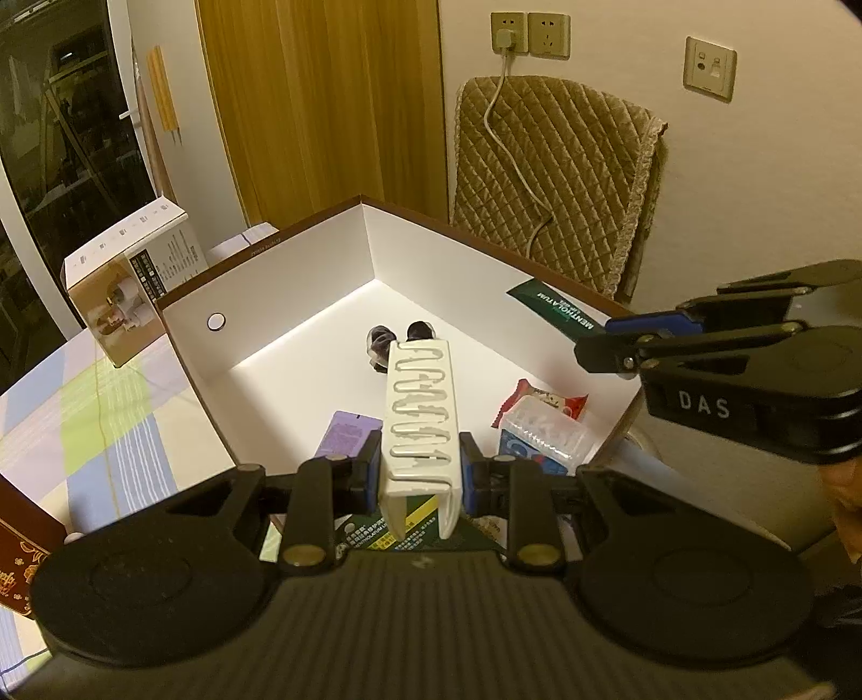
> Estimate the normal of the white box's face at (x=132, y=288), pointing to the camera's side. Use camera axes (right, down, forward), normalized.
(0.75, 0.44, -0.49)
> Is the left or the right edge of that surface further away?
Right
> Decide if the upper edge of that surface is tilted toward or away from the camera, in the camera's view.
Toward
